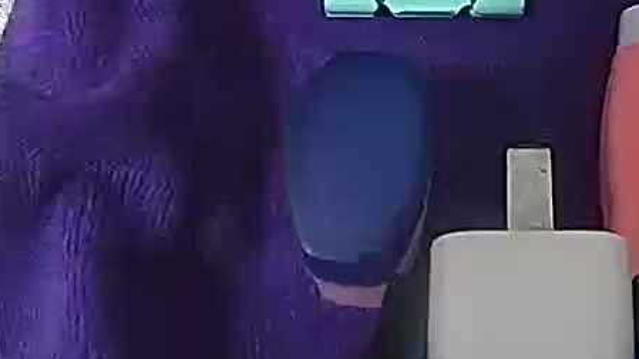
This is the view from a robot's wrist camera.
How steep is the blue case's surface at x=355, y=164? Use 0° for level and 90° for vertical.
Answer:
3°
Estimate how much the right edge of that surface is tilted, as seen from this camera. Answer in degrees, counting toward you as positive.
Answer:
0
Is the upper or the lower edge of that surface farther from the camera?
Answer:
Upper
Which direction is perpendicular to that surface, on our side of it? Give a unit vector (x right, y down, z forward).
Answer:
x=-0.05, y=-0.37, z=-0.93
